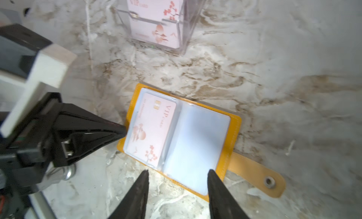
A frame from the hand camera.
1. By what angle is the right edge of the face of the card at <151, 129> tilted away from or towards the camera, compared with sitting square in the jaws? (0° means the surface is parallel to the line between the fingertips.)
17° towards
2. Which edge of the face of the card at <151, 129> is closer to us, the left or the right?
right
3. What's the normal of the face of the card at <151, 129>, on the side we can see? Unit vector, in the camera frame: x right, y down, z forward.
x=-0.27, y=-0.10, z=-0.96
